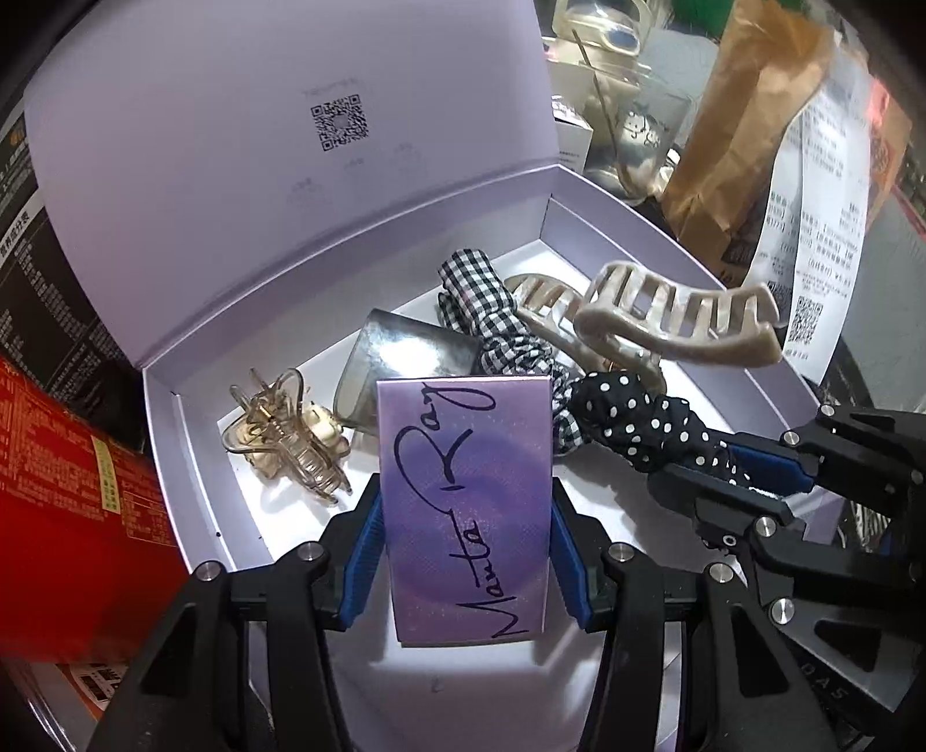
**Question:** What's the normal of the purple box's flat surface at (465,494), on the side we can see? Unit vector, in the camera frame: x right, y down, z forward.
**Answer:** (0.01, -0.06, -1.00)

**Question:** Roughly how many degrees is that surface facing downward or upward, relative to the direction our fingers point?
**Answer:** Upward by 16 deg

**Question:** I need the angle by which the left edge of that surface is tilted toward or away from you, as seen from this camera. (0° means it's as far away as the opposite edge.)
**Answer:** Toward me by 1 deg

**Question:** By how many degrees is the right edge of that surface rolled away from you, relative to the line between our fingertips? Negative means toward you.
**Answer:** 0

